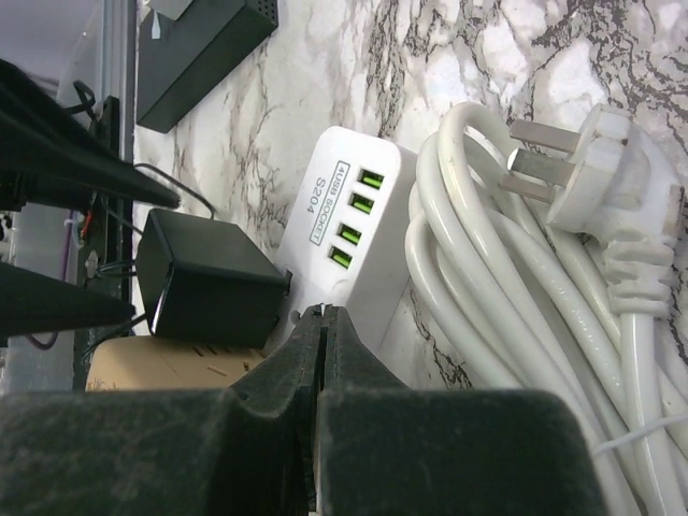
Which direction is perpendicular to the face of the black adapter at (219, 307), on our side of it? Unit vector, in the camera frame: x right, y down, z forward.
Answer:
(0.42, 0.39, -0.82)
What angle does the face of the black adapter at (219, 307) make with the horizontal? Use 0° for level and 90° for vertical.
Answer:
75°
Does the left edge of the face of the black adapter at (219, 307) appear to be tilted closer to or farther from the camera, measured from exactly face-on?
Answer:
closer
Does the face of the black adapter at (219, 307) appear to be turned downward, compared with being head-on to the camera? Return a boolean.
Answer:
true
